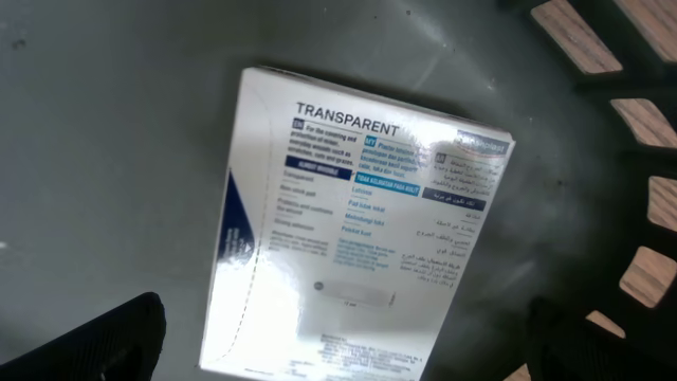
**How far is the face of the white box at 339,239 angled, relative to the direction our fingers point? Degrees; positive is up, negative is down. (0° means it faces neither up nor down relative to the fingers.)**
8

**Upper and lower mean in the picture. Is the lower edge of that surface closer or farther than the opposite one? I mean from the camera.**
farther

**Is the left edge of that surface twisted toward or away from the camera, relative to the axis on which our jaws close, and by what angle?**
0 degrees

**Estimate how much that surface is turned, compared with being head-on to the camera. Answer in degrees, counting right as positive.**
0

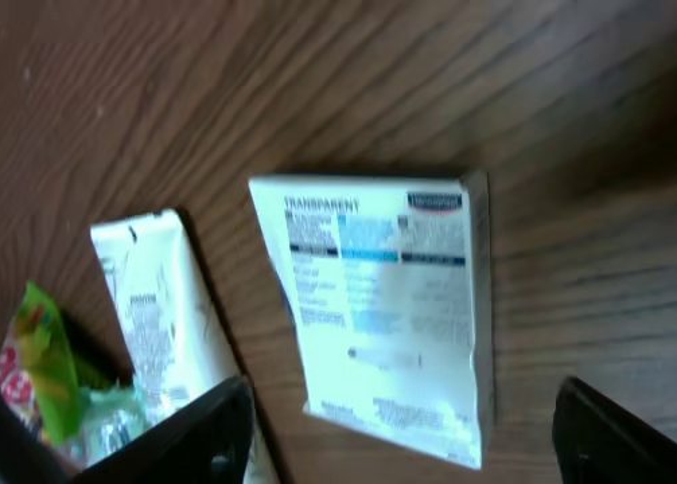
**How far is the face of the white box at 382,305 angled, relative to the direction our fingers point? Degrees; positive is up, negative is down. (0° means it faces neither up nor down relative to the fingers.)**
1

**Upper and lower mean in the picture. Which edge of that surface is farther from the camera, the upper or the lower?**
lower

